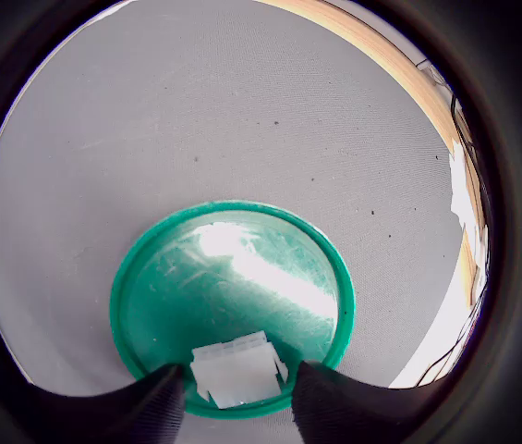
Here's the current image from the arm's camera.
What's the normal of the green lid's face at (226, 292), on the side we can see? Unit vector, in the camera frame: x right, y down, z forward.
x=0.12, y=-0.04, z=-0.99
